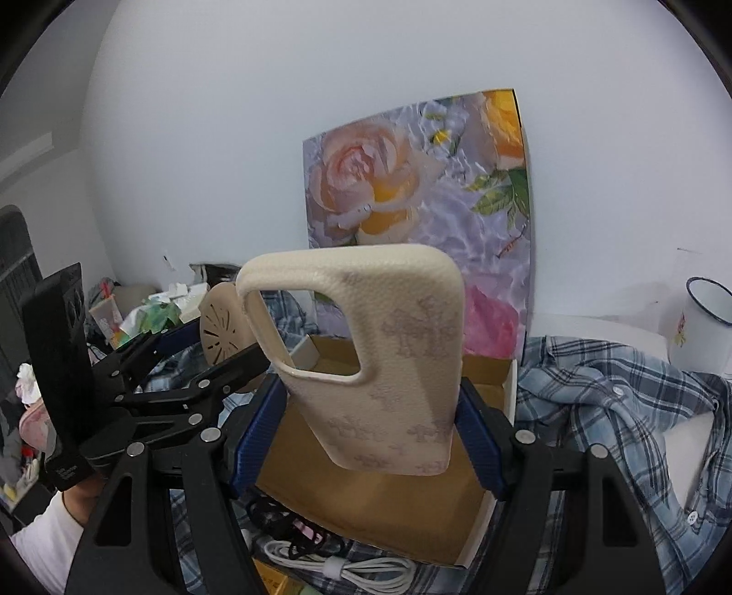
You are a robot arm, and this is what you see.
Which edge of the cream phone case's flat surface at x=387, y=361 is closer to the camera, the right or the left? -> Right.
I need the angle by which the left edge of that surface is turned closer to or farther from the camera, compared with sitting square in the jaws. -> 11° farther.
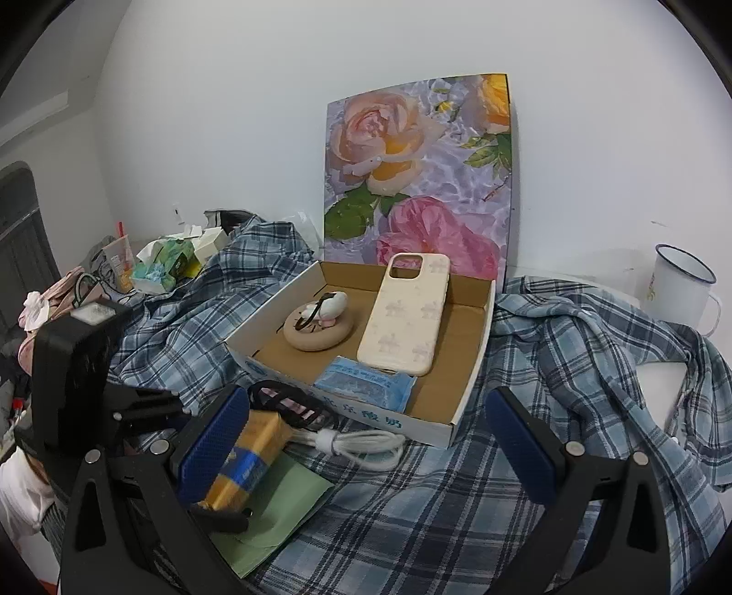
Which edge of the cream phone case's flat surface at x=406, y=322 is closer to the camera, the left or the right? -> Right.
